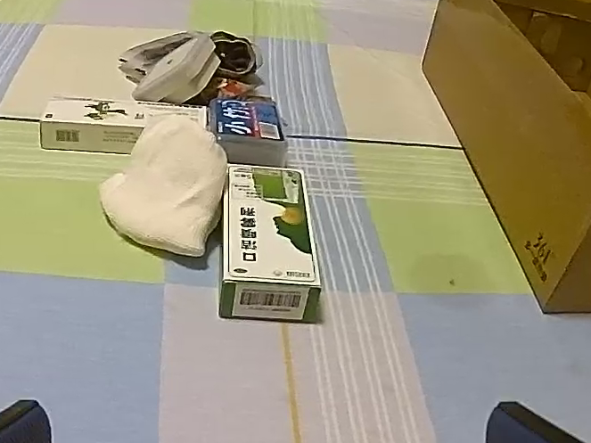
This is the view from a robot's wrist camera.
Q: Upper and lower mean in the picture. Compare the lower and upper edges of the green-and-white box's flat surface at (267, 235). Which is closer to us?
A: The lower edge
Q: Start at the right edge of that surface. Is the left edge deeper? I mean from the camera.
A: No
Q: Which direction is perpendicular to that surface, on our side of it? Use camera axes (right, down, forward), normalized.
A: (0.17, -0.77, -0.62)
